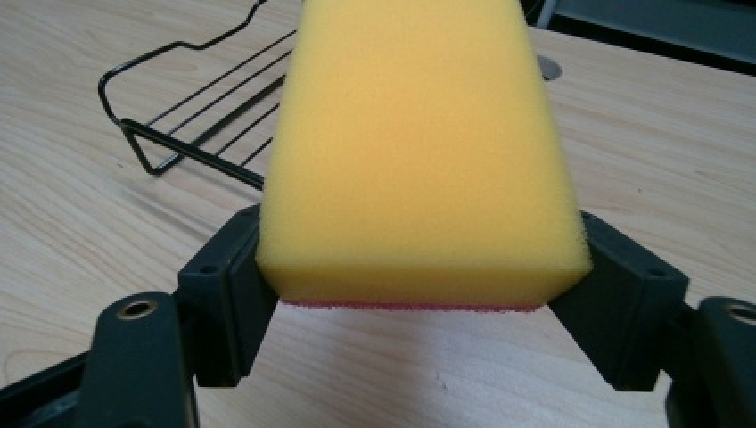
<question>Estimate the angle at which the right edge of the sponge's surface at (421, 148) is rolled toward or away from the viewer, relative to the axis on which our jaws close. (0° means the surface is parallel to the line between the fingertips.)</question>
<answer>0°.</answer>
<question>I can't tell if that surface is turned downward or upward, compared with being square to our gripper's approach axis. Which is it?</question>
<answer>Upward.</answer>
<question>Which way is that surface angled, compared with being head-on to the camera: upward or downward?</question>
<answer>Upward.</answer>
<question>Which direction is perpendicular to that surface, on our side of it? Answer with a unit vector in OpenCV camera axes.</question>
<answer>(0.00, -0.44, -0.90)</answer>
